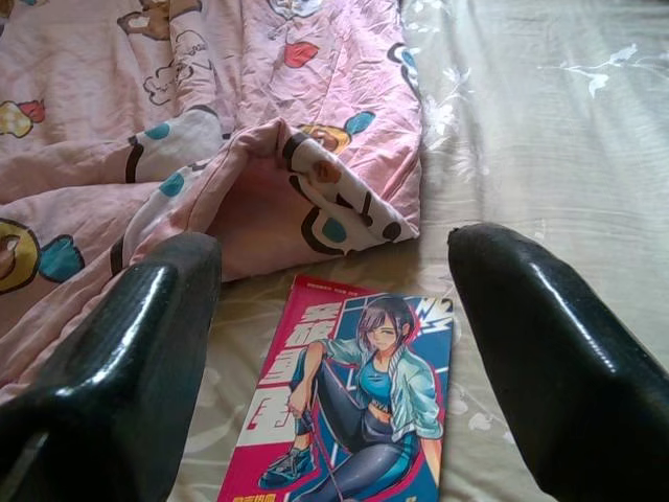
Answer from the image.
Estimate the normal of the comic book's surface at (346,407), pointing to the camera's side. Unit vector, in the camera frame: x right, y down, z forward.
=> [-0.05, -0.62, -0.79]
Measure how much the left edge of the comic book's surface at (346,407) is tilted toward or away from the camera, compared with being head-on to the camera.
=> 2° away from the camera.
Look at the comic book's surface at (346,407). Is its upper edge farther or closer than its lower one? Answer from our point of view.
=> Farther.
